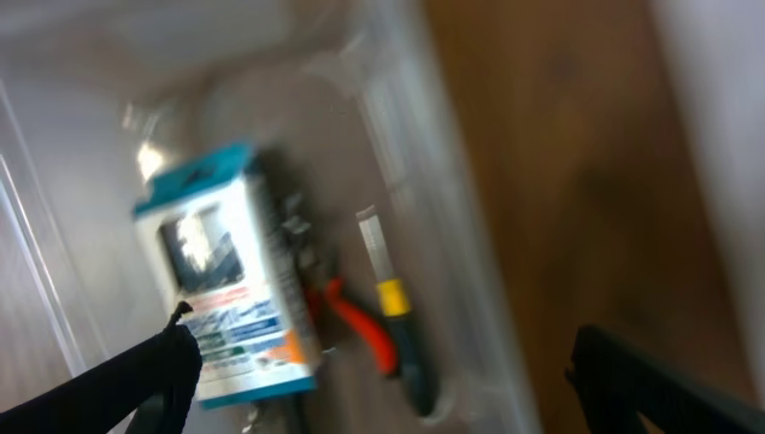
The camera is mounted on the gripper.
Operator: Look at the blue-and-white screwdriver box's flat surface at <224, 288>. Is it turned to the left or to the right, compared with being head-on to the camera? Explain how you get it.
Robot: Normal (right, down, forward): x=-0.19, y=0.12, z=-0.97
Result: left
